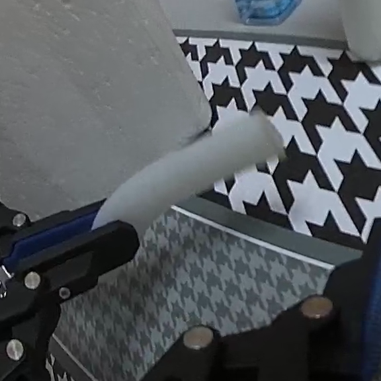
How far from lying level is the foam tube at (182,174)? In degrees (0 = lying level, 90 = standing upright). 9 deg
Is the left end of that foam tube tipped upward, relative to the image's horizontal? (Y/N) N
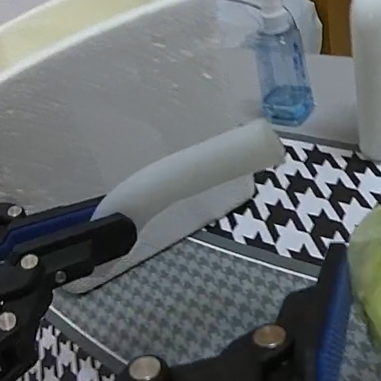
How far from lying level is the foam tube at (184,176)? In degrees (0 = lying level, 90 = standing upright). 16 deg
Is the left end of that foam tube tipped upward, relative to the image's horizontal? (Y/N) N
